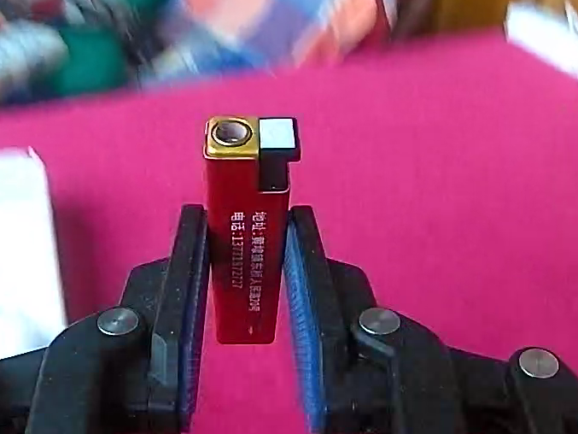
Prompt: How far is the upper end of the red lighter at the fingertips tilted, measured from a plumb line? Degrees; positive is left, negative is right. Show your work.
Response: Ends: upper column 250, row 116; lower column 244, row 346
Axis, lower to upper (right, down, forward): x=0.06, y=-0.75, z=-0.65
Up: x=0.14, y=-0.71, z=-0.69
Result: 4

